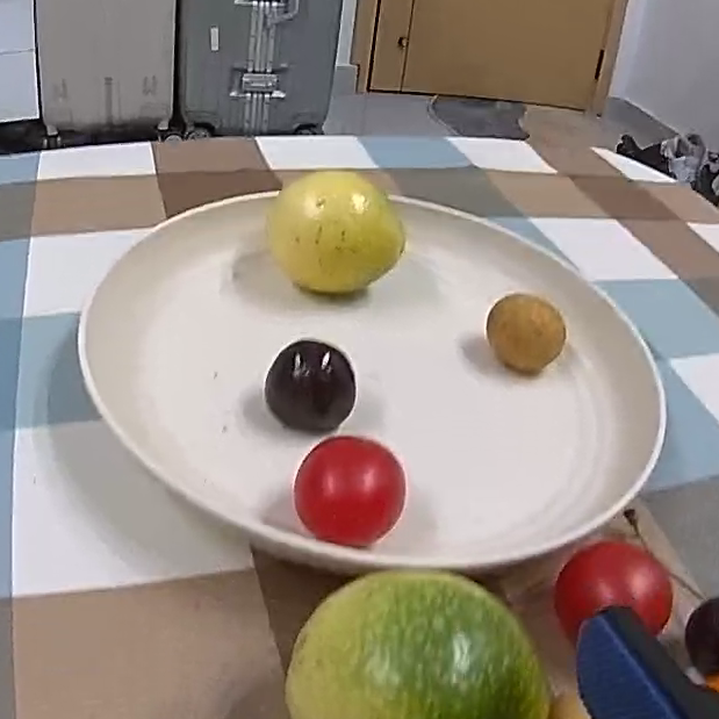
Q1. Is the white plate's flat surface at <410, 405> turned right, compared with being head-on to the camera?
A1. yes

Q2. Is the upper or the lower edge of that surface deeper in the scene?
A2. upper

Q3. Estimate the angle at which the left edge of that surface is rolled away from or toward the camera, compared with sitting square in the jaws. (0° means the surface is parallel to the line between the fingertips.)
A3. toward by 4°

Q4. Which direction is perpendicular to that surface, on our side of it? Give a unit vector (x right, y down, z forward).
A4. (0.15, -0.78, -0.61)

